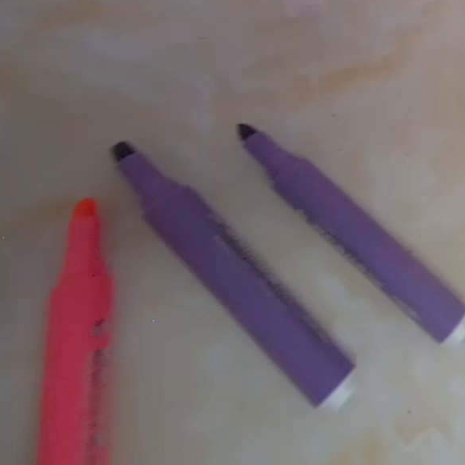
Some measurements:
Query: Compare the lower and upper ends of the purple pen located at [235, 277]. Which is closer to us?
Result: Lower.
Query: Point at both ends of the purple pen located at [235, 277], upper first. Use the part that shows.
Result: [116, 144] and [346, 400]
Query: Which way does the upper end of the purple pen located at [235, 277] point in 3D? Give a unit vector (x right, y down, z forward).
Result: (-0.62, -0.76, 0.19)
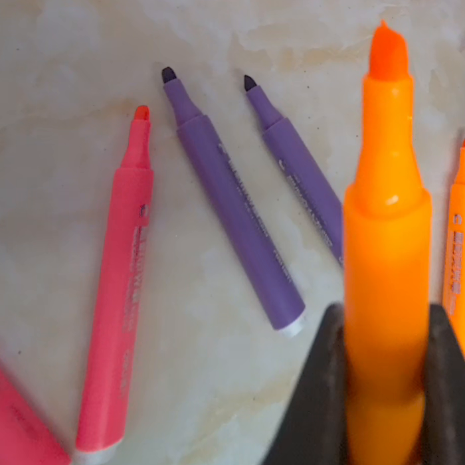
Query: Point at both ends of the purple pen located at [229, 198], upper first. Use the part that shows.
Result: [164, 68] and [296, 332]
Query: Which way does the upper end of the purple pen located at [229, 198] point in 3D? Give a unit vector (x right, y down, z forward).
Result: (-0.49, -0.87, -0.02)
